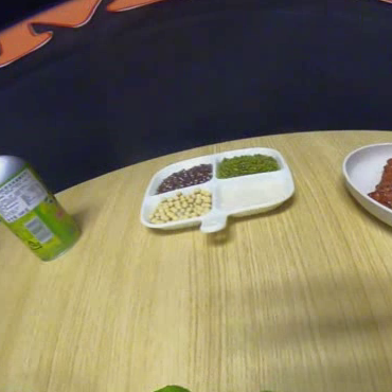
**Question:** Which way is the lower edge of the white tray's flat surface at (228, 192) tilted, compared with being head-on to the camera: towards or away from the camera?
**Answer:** towards

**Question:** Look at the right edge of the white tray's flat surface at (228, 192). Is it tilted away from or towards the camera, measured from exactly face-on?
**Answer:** towards

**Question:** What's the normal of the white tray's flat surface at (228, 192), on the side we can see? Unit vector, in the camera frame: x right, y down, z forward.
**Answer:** x=-0.33, y=-0.80, z=-0.50

